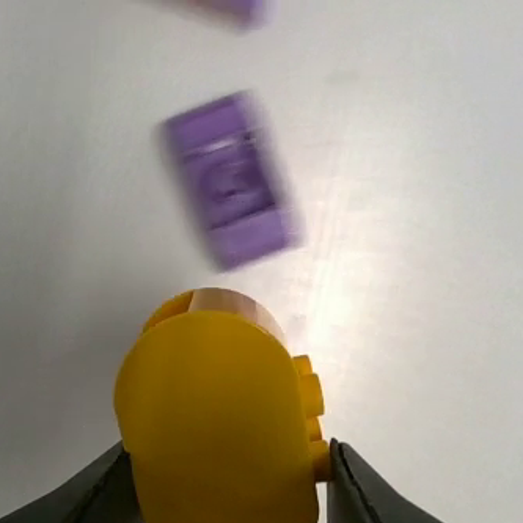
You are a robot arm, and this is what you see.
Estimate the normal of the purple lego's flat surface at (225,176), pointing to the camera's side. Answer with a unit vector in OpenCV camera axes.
(0.03, 0.00, -1.00)

